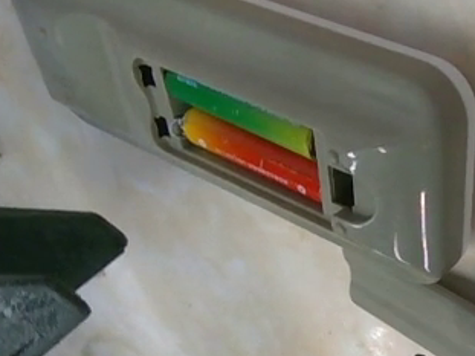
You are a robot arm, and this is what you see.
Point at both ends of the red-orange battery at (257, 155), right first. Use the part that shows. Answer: (327, 187) and (181, 119)
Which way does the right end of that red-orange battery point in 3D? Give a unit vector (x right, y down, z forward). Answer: x=0.65, y=0.33, z=-0.68
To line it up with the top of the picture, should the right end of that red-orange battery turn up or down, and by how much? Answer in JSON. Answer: {"turn": "up", "degrees": 25}
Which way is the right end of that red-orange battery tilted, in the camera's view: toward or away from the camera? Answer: Toward
